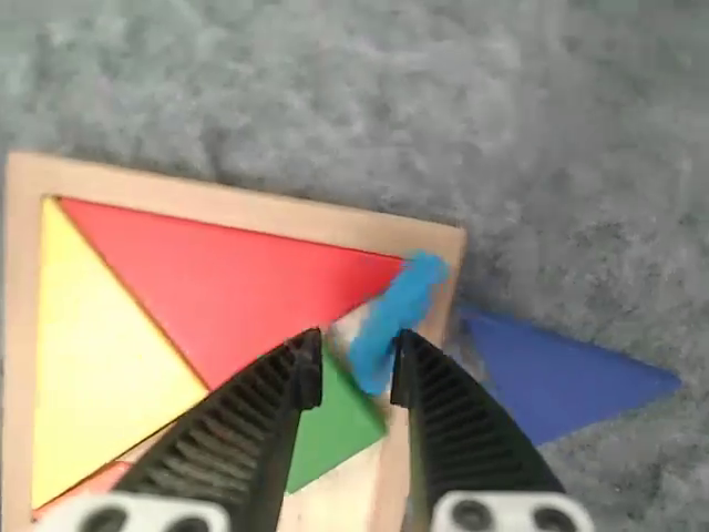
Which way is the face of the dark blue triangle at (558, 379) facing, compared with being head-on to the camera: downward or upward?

Downward.

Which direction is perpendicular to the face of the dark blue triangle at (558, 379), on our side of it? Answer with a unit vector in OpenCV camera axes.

x=-0.05, y=0.24, z=-0.97

